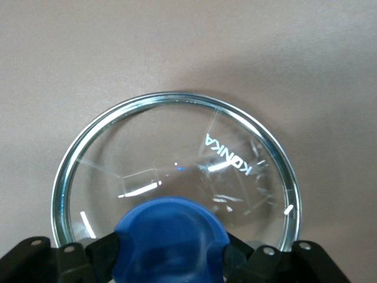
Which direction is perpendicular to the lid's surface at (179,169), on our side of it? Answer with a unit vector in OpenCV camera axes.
x=-0.06, y=0.20, z=-0.98
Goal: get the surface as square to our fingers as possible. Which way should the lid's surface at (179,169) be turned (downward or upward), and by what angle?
Turn it upward by 7 degrees
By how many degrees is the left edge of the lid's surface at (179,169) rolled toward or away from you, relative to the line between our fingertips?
Away from me by 3 degrees
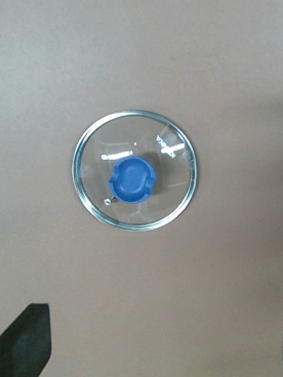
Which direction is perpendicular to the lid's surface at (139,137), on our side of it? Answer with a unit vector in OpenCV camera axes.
x=-0.08, y=0.26, z=-0.96
